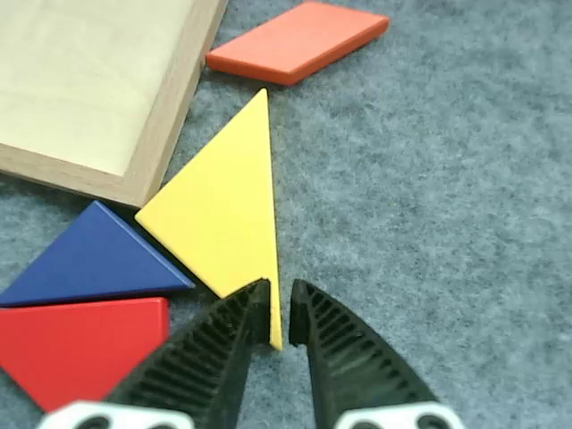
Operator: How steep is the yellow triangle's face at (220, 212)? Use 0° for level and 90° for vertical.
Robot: 0°
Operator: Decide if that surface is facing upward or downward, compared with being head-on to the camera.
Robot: Upward
